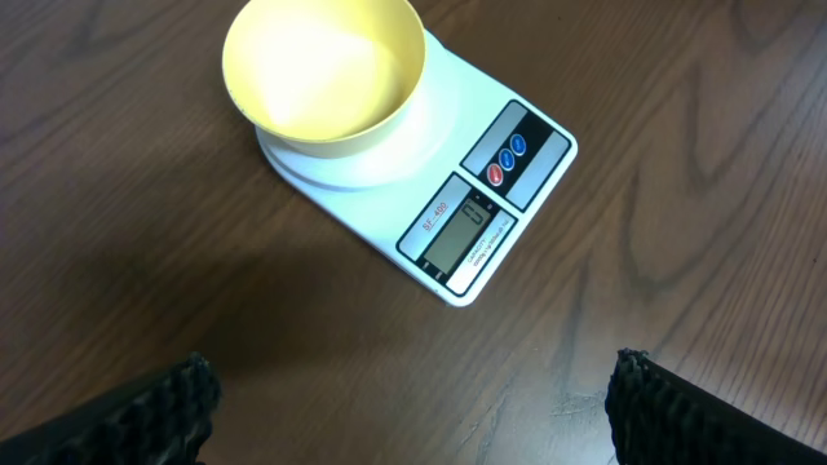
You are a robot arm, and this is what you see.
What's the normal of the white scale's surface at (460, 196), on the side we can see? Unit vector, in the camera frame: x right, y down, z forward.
[0.08, -0.23, -0.97]
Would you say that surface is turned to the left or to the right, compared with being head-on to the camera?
right
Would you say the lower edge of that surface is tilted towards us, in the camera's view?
yes
